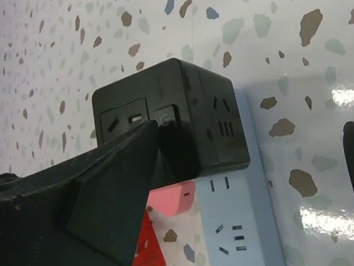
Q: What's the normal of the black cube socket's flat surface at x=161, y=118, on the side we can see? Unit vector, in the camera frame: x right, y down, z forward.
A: x=-0.60, y=-0.01, z=-0.80
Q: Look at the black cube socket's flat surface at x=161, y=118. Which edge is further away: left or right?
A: Left
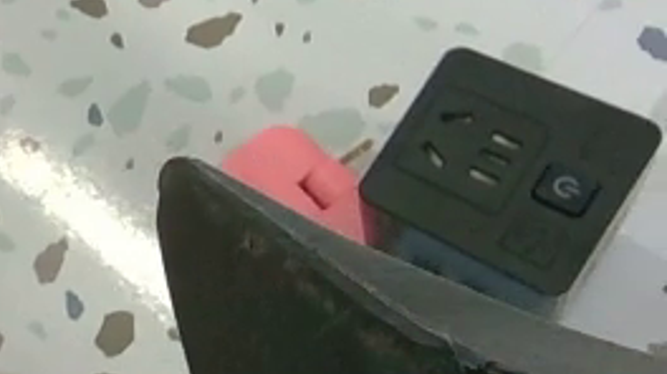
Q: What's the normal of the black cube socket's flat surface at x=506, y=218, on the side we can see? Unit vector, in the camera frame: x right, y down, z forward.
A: x=-0.06, y=-0.35, z=-0.94
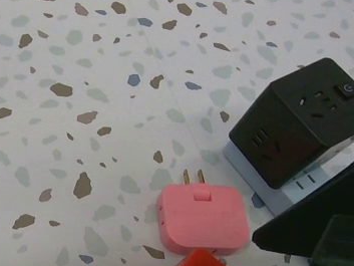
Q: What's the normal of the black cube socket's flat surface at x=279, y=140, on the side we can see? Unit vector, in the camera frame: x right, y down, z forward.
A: x=-0.73, y=0.35, z=-0.58
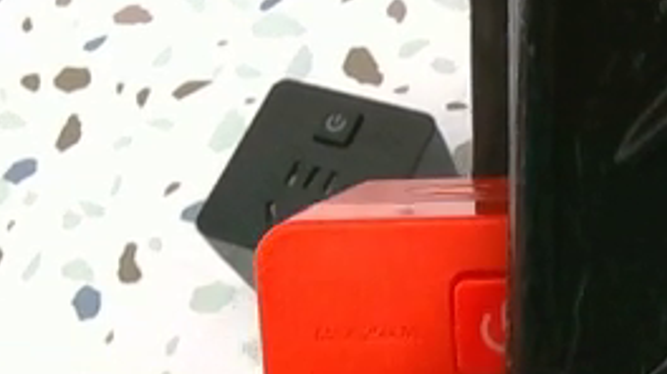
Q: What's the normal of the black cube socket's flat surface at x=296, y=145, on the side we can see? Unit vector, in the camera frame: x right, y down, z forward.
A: x=-0.33, y=-0.51, z=-0.79
